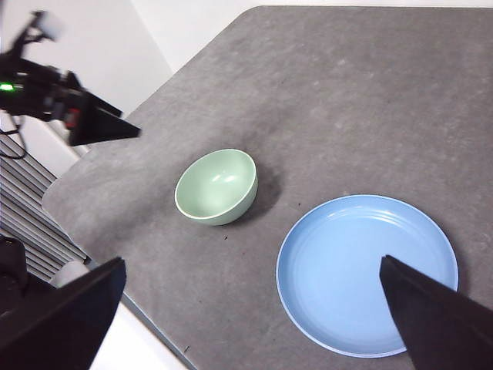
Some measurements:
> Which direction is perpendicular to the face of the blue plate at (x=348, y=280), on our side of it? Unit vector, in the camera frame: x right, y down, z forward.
[-0.30, -0.61, -0.73]
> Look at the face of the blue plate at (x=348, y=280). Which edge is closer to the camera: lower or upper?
lower
